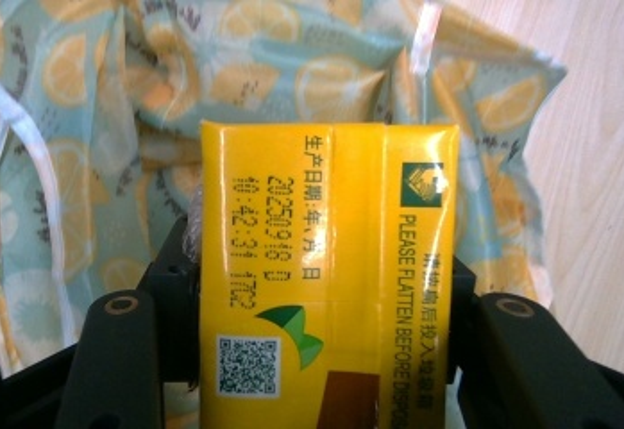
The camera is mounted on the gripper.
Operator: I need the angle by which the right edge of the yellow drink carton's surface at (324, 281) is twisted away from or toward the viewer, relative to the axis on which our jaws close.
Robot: Away by 1 degree.
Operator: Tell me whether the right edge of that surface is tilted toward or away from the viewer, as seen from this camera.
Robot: Away.
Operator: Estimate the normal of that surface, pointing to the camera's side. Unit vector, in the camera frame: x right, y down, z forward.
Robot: (0.16, 0.04, -0.99)
